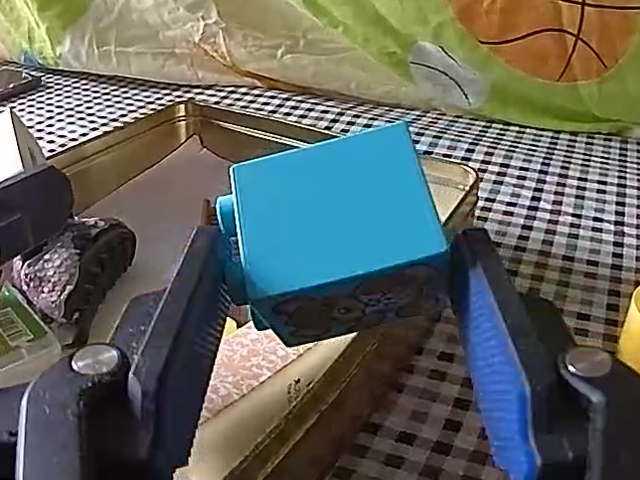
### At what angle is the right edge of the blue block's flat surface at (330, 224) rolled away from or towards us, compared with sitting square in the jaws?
11 degrees towards us

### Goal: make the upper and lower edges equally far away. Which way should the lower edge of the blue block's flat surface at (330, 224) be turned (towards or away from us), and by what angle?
Turn it 27 degrees away from us

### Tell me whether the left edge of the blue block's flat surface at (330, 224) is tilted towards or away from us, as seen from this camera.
Away from us

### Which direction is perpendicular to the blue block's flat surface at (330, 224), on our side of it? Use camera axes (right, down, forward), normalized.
[-0.20, -0.42, -0.88]

